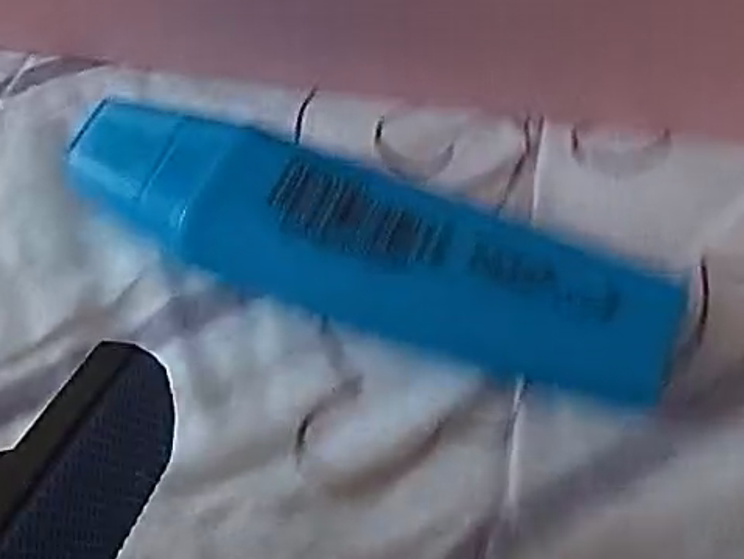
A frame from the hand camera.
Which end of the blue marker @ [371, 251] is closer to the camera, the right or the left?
the right end
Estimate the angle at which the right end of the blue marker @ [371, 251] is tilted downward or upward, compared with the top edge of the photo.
downward by 20°
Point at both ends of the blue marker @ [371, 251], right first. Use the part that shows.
[675, 354] and [75, 132]
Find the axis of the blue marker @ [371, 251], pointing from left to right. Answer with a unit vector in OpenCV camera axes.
(0.89, 0.33, -0.31)
